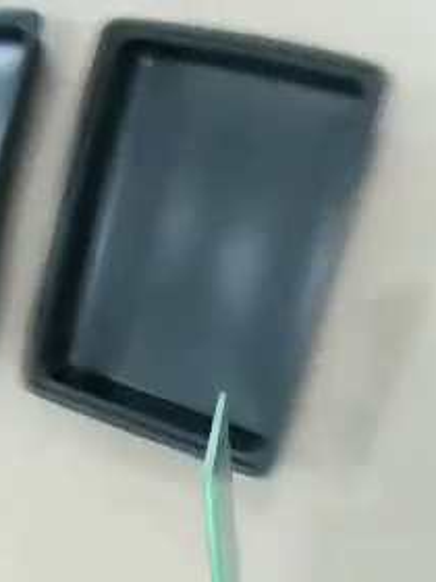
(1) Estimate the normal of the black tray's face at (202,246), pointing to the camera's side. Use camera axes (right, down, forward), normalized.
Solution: [-0.36, 0.01, -0.93]
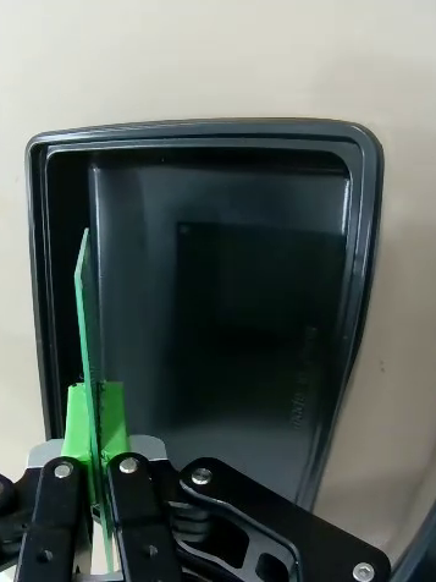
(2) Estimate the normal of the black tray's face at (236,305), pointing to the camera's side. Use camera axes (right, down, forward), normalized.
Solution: [-0.47, 0.23, -0.86]
